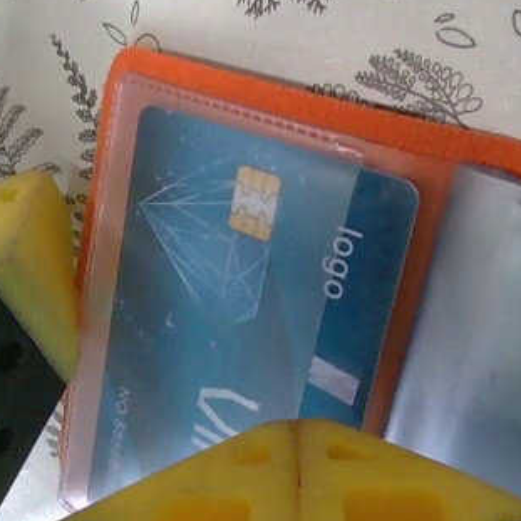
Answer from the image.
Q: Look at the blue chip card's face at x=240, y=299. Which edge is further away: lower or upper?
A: the lower edge
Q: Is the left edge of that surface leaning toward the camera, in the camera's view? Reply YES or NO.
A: NO
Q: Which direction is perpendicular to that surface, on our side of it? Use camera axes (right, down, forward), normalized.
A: x=-0.54, y=0.18, z=-0.82
